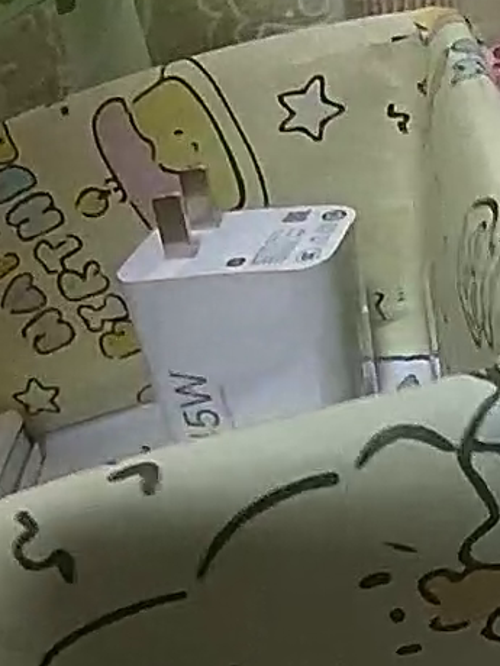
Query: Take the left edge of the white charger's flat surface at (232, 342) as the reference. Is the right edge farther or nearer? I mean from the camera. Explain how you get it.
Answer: Normal (right, down, forward): (-0.31, 0.57, -0.76)
Result: nearer
